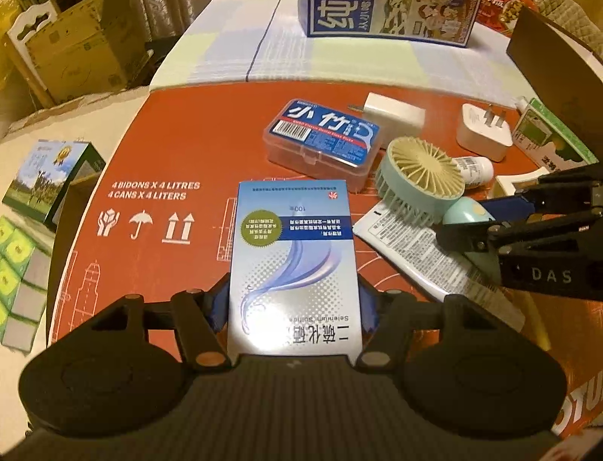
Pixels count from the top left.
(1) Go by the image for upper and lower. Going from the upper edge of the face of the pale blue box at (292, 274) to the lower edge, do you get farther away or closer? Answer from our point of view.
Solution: closer
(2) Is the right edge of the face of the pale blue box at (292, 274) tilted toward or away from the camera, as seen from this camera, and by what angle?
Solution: toward by 2°
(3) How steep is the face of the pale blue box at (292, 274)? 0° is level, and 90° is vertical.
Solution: 0°
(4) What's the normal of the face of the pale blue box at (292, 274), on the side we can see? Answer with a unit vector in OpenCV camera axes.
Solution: (0.00, -0.43, -0.90)
